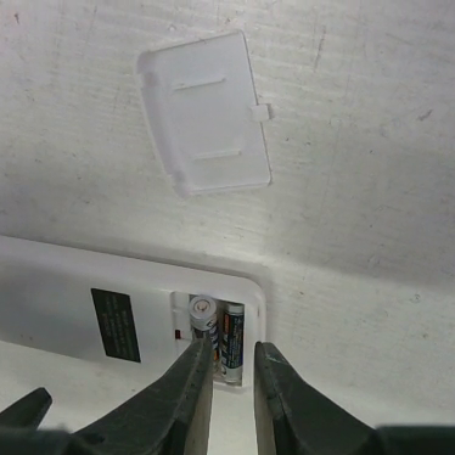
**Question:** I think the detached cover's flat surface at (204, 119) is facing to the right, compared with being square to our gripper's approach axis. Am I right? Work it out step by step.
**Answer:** Normal (right, down, forward): x=-0.30, y=0.45, z=-0.84
Fingers: x=0.02, y=-0.67, z=0.74
Result: no

